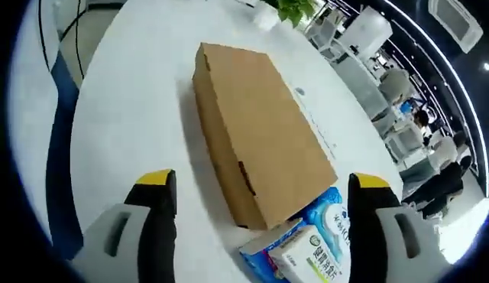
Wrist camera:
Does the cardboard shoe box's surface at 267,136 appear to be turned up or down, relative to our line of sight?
Up

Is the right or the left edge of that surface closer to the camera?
Left

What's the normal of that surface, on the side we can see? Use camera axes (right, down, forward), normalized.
x=0.41, y=-0.43, z=-0.80

